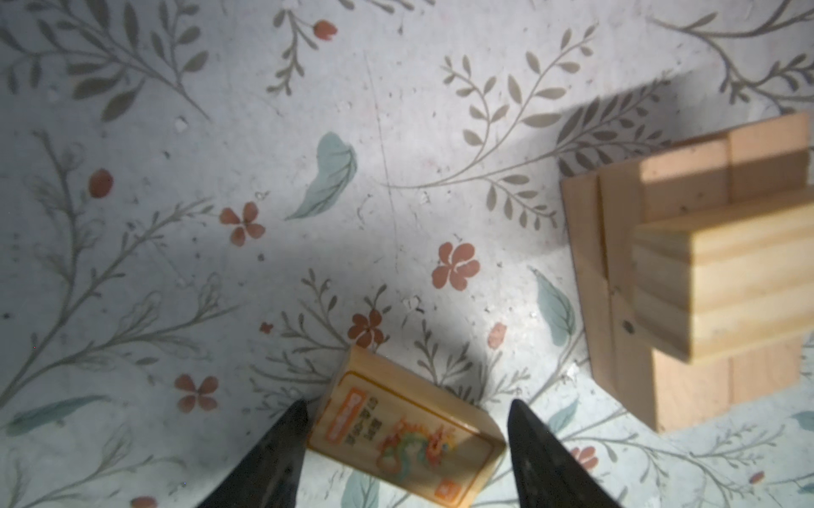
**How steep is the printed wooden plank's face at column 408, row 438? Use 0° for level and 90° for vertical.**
3°

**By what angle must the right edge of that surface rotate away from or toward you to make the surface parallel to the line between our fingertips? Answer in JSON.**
{"turn": "toward", "degrees": 4}

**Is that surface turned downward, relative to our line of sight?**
yes

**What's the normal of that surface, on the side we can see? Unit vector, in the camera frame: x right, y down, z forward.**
[0.08, 0.13, -0.99]

